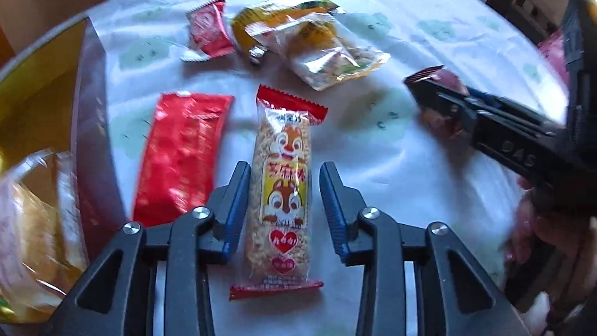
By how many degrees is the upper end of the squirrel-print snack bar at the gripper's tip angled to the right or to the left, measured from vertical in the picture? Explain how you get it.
Ends: upper (286, 87); lower (273, 303)
Result: to the right by 3 deg

